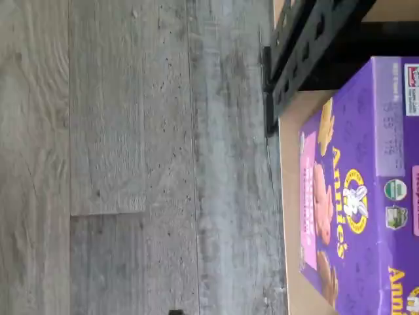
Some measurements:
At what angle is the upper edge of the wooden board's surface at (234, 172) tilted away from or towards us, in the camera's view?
6 deg away.
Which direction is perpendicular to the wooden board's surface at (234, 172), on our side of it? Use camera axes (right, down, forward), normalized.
(-0.01, -0.14, -0.99)
